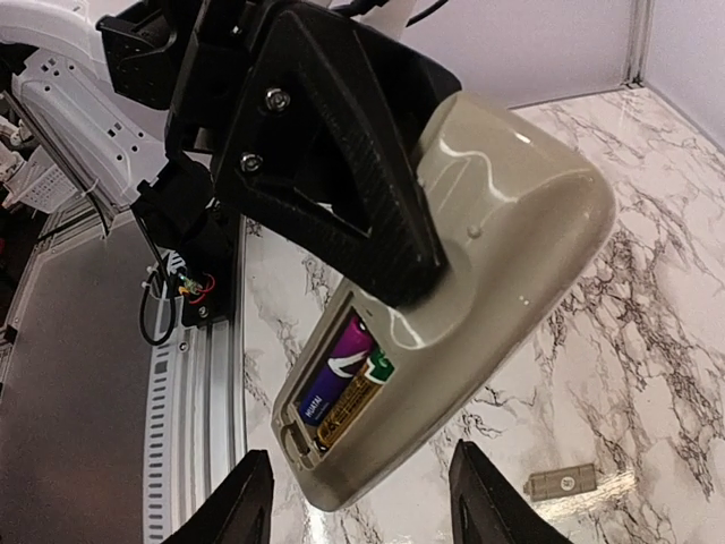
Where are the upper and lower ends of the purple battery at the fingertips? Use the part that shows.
(368, 323) and (306, 422)
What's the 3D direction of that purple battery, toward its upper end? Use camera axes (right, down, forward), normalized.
[0.42, -0.78, -0.46]
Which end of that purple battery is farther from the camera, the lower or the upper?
lower
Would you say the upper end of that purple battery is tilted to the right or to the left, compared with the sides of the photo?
right
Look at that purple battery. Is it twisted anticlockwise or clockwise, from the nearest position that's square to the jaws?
clockwise
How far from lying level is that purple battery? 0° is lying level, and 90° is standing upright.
46°
